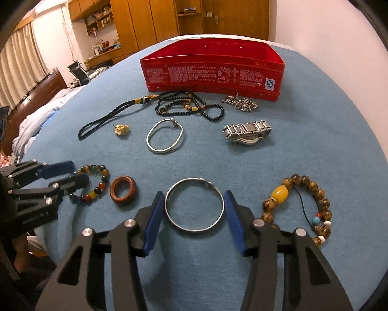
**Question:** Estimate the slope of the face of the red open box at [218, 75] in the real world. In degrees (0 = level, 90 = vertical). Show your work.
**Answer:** Normal (right, down, forward): [-0.28, 0.75, -0.59]
Up: [-0.09, -0.62, -0.78]
Result: 89°

